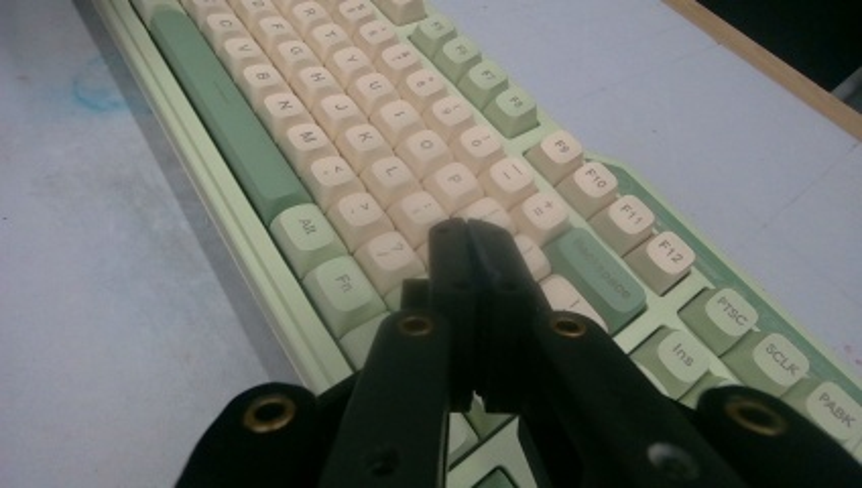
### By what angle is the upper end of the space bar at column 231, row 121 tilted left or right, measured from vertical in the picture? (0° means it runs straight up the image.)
Left by 33 degrees

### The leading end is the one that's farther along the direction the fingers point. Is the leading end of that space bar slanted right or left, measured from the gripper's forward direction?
Left

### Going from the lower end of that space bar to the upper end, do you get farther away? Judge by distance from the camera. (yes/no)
Yes

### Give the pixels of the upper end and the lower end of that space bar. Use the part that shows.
column 159, row 10 and column 289, row 212

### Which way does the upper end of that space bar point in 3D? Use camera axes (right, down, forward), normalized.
x=-0.57, y=-0.74, z=0.36

